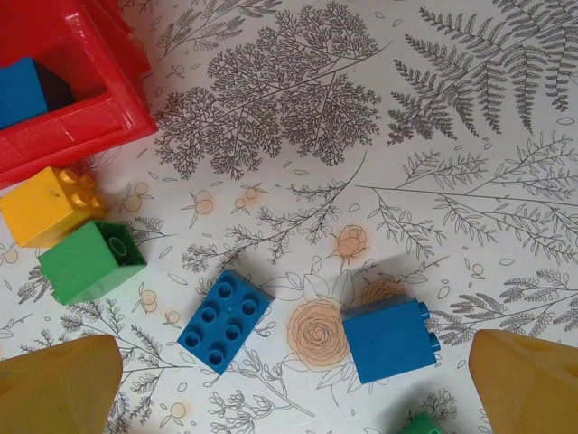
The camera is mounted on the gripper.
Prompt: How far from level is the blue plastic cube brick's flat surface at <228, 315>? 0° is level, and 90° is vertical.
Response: 1 degree

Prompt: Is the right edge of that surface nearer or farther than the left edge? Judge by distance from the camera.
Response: Nearer

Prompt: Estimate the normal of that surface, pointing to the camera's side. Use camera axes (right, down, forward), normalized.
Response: [-0.09, -0.12, -0.99]

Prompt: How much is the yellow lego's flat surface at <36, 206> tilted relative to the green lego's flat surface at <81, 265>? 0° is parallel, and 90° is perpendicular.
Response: 1 degree

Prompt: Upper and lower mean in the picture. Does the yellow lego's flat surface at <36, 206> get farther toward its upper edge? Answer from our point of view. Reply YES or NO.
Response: YES

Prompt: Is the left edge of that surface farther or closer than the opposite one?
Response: Farther

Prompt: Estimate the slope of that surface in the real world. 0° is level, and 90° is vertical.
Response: 1 degree

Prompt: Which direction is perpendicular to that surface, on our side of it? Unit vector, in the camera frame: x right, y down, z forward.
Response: [-0.09, -0.09, -0.99]

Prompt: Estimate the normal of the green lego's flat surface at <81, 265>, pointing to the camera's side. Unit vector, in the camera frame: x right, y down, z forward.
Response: [-0.11, -0.10, -0.99]

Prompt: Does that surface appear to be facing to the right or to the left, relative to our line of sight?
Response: To the left

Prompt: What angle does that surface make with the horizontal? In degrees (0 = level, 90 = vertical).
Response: 0 degrees

